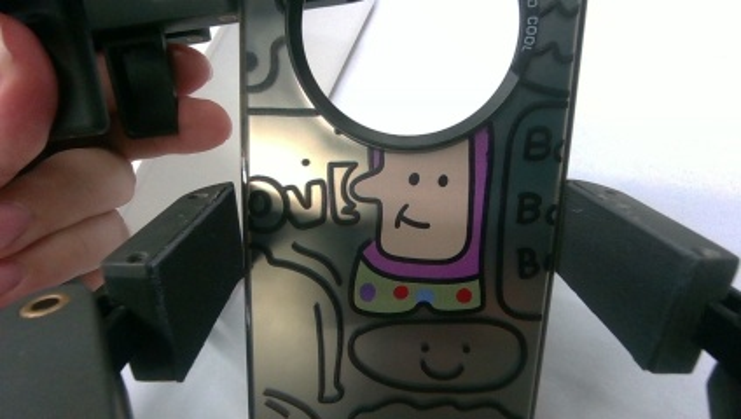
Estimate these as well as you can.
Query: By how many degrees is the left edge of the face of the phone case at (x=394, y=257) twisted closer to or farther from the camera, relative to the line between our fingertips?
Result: 2° farther
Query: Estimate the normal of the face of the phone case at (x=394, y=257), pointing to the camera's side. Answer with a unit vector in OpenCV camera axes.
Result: [-0.02, 0.05, -1.00]
